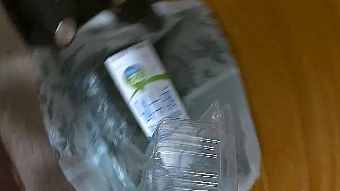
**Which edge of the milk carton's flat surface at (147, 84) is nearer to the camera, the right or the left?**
left

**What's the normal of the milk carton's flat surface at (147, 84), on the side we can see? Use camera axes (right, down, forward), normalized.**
(0.35, -0.15, -0.93)

